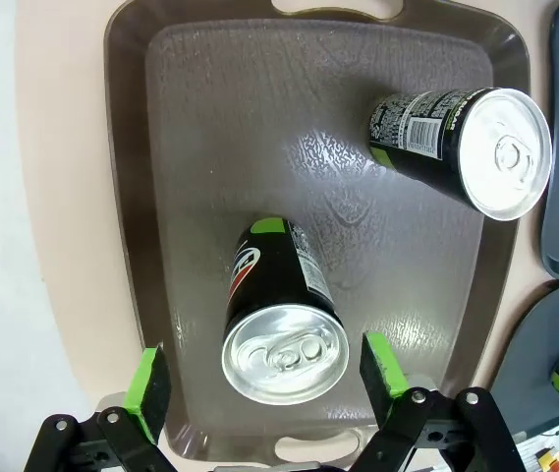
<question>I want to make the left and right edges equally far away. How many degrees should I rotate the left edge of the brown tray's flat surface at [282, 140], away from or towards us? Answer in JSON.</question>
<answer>{"turn": "away", "degrees": 4}</answer>
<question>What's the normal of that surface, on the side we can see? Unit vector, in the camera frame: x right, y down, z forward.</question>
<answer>(0.06, 0.35, -0.94)</answer>
